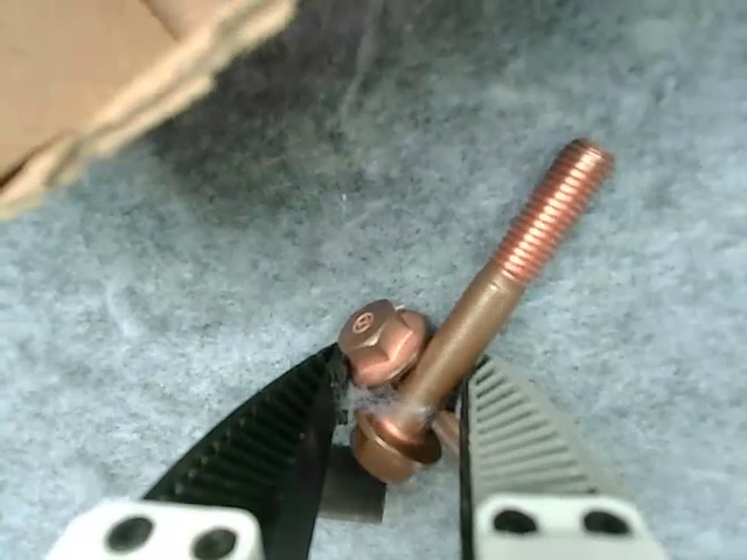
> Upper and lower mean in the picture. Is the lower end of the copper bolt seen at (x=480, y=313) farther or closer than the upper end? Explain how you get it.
Ends: lower (x=370, y=472); upper (x=597, y=146)
Axis, upper to lower (right, down, forward): (-0.52, 0.82, 0.23)
Result: farther
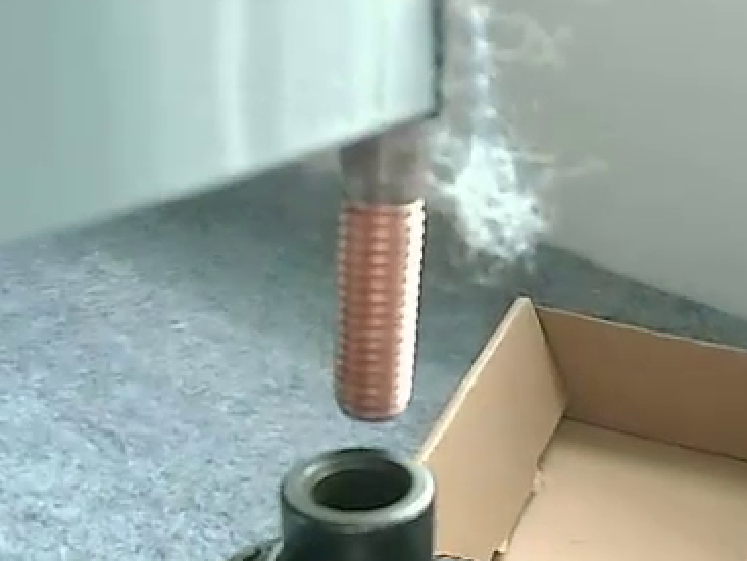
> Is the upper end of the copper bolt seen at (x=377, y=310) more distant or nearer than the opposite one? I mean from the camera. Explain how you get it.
Ends: upper (x=383, y=197); lower (x=370, y=420)
Axis, lower to upper (right, down, forward): (0.06, -0.94, -0.34)
Result: nearer
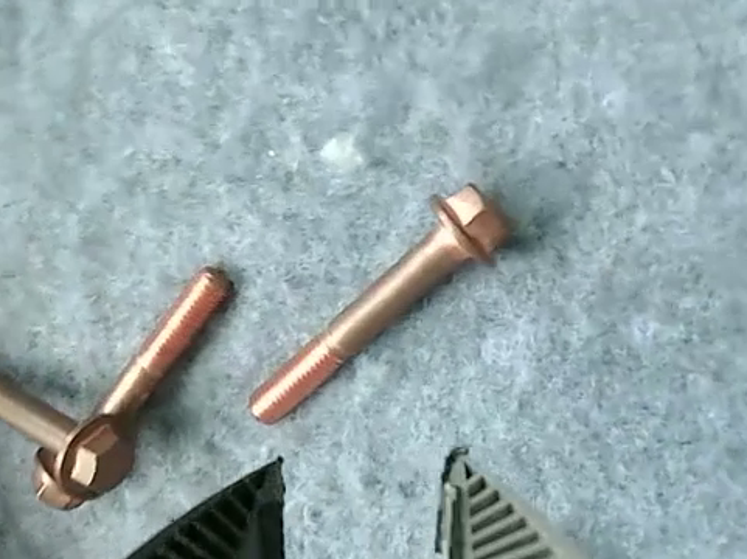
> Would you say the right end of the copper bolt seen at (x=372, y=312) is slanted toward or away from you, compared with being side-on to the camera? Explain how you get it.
Ends: right (x=495, y=203); left (x=255, y=416)
Axis, left to right (right, down, forward): (0.72, -0.65, -0.24)
Result: toward me
